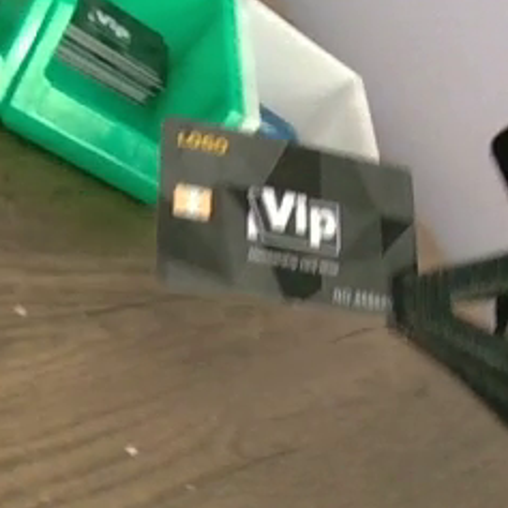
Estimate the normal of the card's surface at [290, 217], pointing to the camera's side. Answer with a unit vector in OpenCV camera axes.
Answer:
(0.37, -0.30, -0.88)
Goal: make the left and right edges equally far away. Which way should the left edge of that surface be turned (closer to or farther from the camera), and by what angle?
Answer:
turn it 26 degrees farther from the camera
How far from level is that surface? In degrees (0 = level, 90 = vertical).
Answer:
29 degrees
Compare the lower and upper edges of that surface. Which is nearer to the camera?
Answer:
the lower edge
